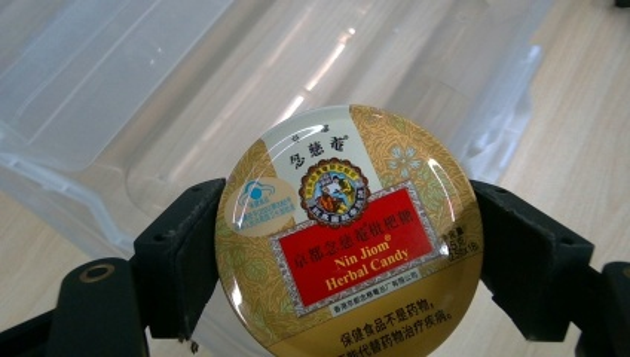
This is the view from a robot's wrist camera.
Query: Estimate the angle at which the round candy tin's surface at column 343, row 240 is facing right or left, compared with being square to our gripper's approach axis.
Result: 3° right
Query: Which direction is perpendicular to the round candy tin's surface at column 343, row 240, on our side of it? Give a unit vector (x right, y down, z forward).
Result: (0.05, -0.13, -0.99)
